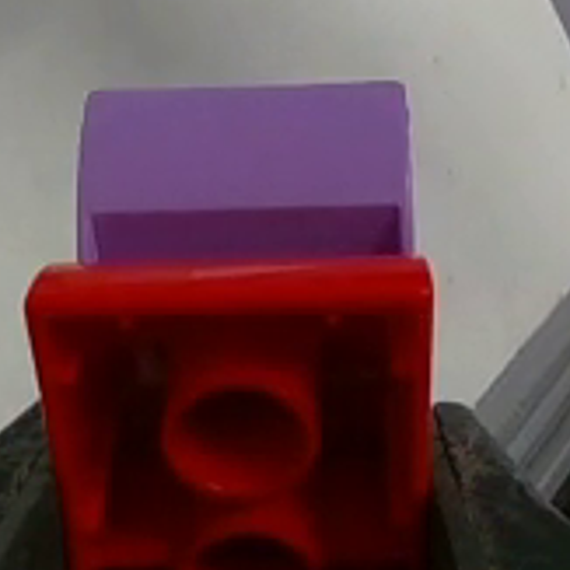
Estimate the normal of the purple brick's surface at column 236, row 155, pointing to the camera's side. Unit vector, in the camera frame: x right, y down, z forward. x=-0.02, y=-0.45, z=-0.89
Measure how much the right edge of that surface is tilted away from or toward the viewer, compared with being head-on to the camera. 4° toward the viewer
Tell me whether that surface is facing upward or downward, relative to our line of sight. upward
